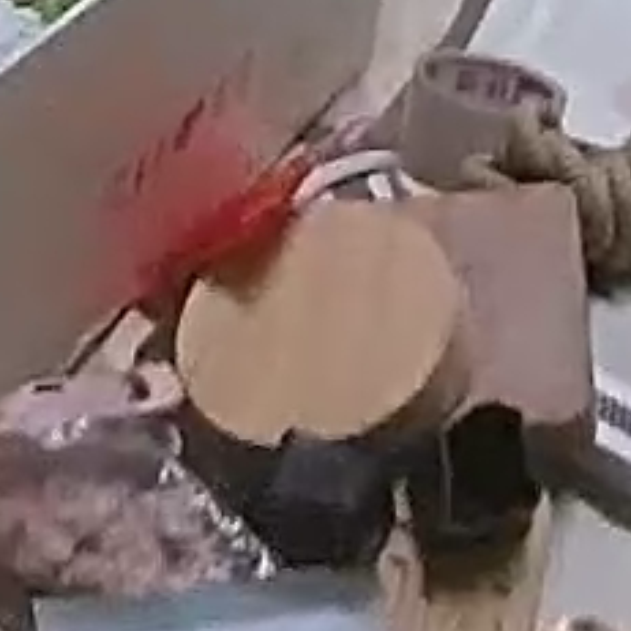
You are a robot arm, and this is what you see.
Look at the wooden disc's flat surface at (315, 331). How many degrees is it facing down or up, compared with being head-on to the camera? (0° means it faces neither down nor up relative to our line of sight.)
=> 32° up
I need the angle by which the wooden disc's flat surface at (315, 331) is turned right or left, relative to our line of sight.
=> 22° left
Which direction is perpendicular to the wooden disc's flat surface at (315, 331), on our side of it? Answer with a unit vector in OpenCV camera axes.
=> x=-0.33, y=-0.51, z=-0.79
